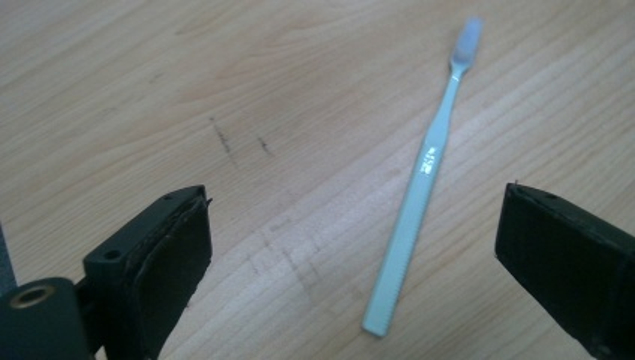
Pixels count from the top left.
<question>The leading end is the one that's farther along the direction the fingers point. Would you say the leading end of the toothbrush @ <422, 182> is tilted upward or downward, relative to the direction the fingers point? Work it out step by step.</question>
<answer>Ends: upper <473, 18>; lower <373, 333>
Axis, lower to upper (right, down, forward): [0.37, -0.89, 0.26]
Fingers: [0.00, -0.30, 0.95]
Result: up</answer>
